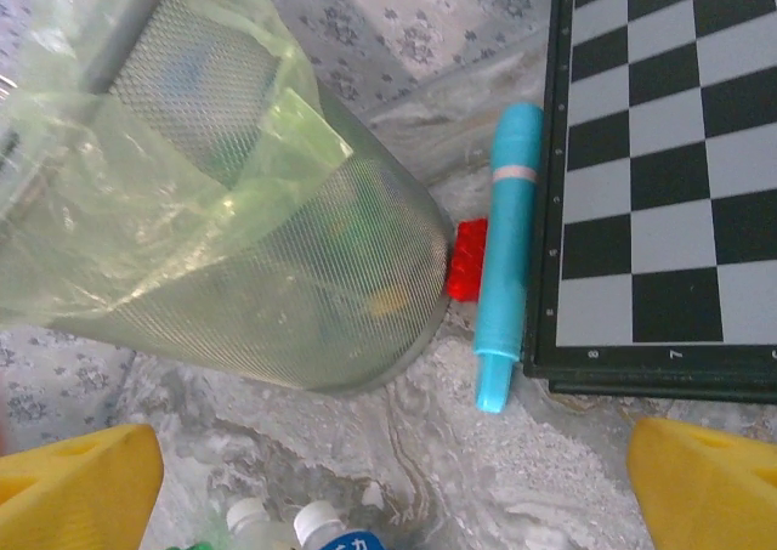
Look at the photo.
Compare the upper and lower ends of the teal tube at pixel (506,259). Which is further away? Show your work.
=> Ends: lower (490,412); upper (521,103)
Axis, upper to lower (right, down, forward): [-0.17, 0.94, -0.29]
Result: the upper end
